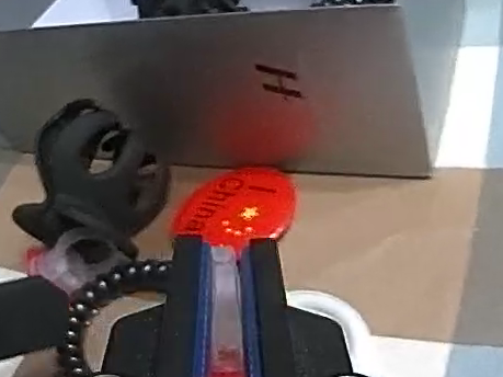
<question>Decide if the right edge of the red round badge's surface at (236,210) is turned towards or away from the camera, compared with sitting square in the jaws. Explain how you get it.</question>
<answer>Normal (right, down, forward): (-0.31, -0.72, -0.63)
Line between the fingertips: (1.00, 0.00, 0.04)
Result: towards</answer>
